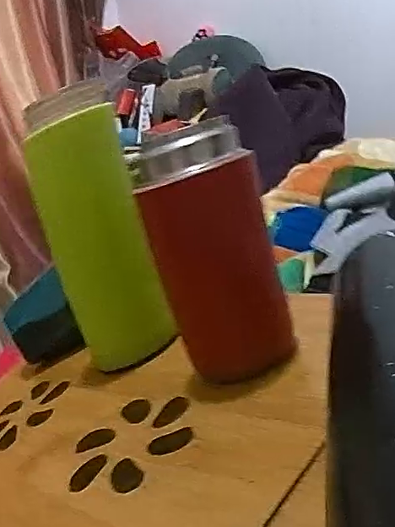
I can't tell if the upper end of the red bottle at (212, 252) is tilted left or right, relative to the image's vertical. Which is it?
left
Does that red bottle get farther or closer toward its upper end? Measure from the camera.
closer
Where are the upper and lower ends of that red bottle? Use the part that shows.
(181, 127) and (252, 376)
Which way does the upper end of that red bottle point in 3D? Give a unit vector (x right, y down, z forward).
[-0.32, -0.91, -0.25]
